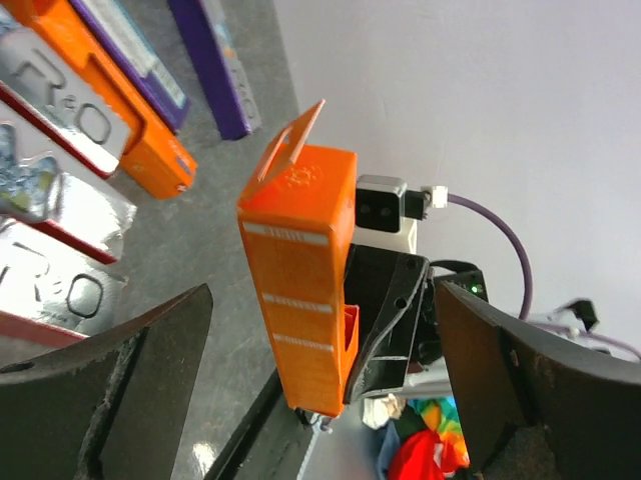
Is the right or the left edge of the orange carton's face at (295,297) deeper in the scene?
Left.
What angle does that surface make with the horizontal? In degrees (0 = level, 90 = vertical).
86 degrees.
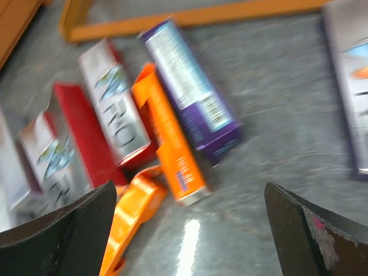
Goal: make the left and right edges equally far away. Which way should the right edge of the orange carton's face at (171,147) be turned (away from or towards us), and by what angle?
Turn it 25 degrees away from us.
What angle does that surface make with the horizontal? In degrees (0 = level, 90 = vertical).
3 degrees.
